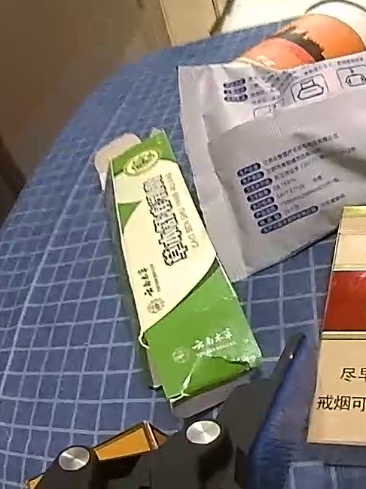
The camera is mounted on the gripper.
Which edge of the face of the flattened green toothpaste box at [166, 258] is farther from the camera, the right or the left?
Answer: left
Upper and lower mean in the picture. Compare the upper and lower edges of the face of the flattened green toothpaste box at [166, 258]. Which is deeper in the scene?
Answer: upper
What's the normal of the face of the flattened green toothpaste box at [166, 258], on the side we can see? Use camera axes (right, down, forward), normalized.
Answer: x=-0.38, y=-0.69, z=-0.61
